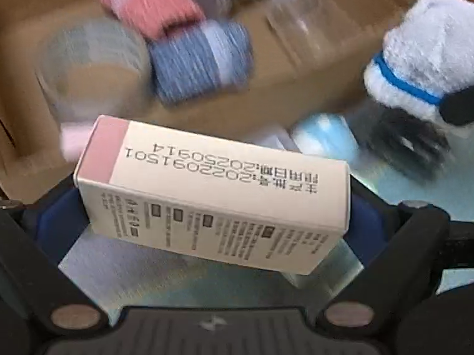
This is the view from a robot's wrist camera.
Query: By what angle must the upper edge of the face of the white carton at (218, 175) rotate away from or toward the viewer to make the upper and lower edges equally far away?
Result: turn it toward the viewer by 25 deg
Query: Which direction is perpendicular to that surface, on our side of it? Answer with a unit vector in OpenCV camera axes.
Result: [0.12, -0.42, -0.90]
